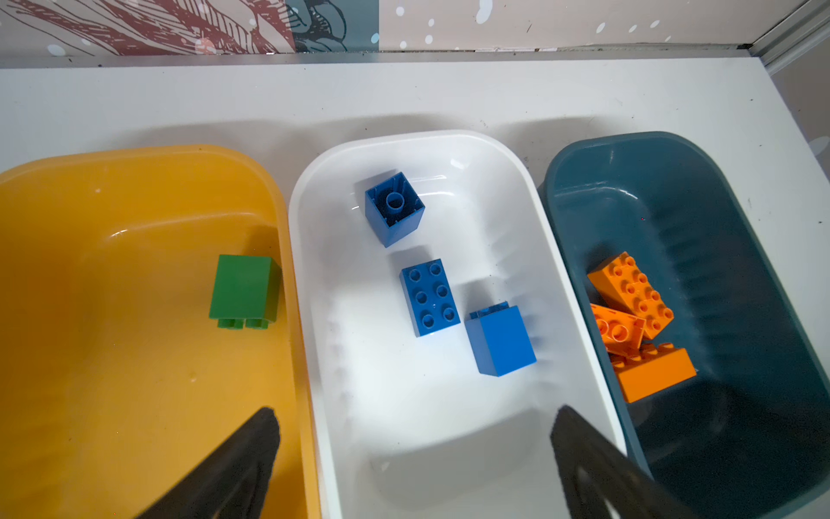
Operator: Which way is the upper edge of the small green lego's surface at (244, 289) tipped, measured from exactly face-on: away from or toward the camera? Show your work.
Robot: Normal (right, down, forward): x=0.17, y=-0.27, z=-0.95
Result: away from the camera
